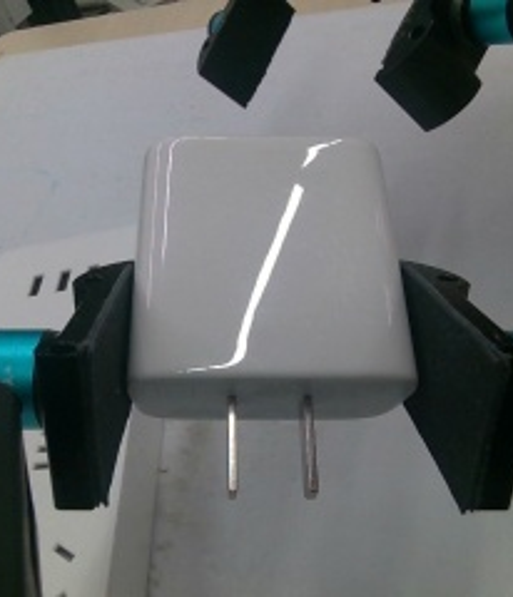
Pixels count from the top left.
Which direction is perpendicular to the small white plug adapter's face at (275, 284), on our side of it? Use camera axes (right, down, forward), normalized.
(0.04, -0.46, -0.89)

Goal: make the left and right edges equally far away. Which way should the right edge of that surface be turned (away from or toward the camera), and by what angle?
turn it toward the camera by 5°

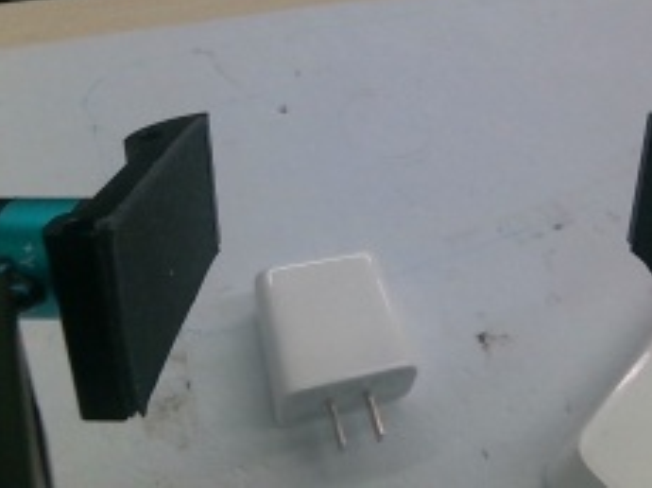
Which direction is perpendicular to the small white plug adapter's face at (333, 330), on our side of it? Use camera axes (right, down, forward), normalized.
(0.05, -0.59, -0.81)

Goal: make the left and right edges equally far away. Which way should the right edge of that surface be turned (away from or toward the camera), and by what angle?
turn it toward the camera by 4°

